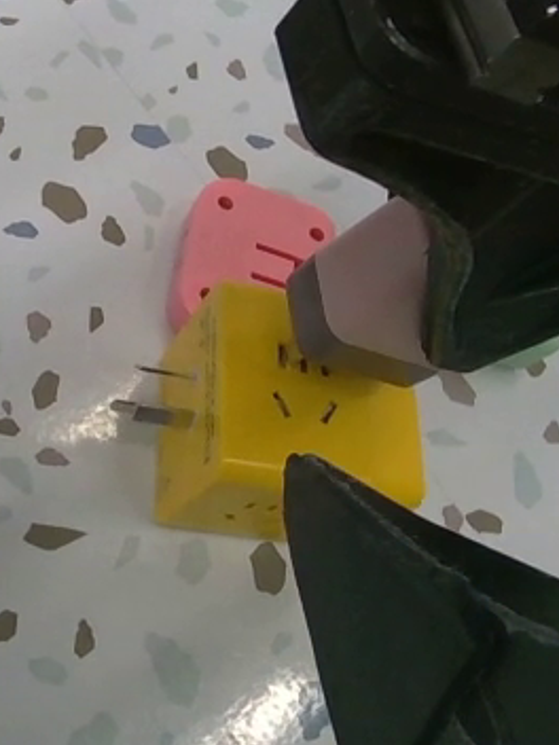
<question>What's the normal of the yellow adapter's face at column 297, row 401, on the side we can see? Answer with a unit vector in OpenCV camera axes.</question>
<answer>x=0.39, y=-0.36, z=-0.85</answer>
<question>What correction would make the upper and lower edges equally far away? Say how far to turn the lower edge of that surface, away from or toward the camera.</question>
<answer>turn it 21 deg away from the camera</answer>
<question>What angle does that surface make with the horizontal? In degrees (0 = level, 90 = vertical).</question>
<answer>2 deg</answer>
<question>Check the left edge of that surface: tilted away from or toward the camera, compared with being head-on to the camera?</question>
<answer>toward</answer>
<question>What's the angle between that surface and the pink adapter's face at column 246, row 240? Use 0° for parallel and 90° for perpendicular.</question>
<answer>2 deg</answer>
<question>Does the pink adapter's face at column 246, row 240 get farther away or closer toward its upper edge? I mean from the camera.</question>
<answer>farther away</answer>
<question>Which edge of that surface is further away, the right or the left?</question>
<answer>right</answer>
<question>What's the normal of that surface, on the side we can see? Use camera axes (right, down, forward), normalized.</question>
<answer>x=0.40, y=-0.38, z=-0.83</answer>
